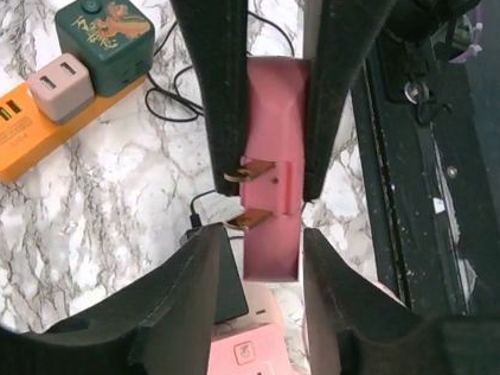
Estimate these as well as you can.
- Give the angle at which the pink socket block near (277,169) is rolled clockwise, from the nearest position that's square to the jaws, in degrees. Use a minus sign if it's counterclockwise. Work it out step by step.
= Ends: upper (278,57); lower (275,280)
Axis, lower to upper (right, down, forward): [0.00, -0.96, -0.29]
Fingers: [0.04, -0.78, 0.63]
Result: 1
